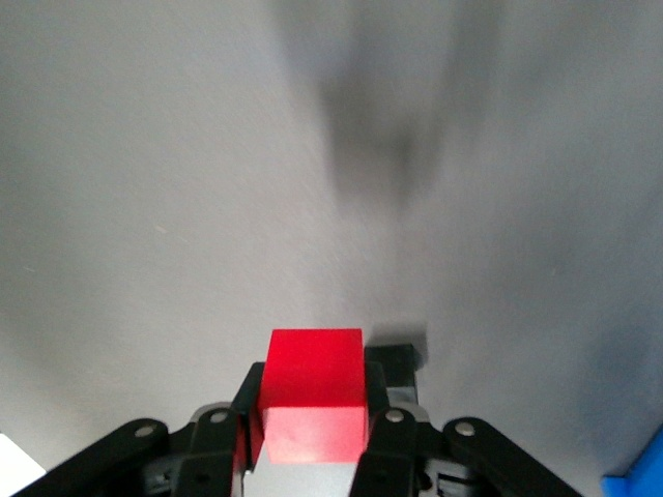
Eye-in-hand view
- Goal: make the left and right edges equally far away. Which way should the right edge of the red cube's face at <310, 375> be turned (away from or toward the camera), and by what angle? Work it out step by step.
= Normal (right, down, forward): [-0.03, -0.83, -0.55]
Result: turn it away from the camera by 4°
